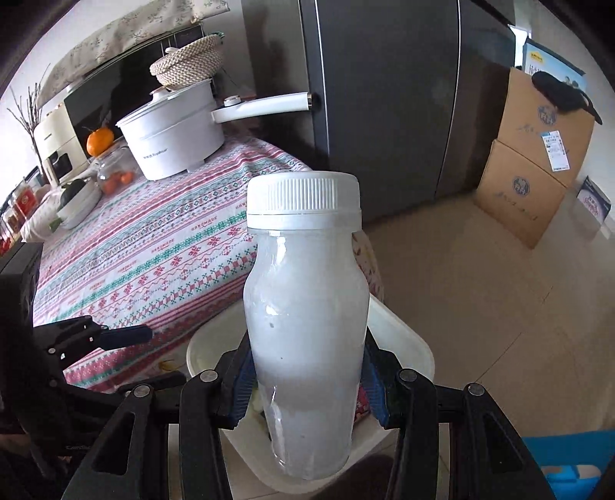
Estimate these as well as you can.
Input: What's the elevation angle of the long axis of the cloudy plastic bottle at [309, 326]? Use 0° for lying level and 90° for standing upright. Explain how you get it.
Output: Ends: upper [305, 171]; lower [314, 479]
Axis, lower to upper (right, down, forward): [-0.03, -1.00, -0.09]
Up: [-0.07, -0.65, -0.76]
Result: 46 degrees
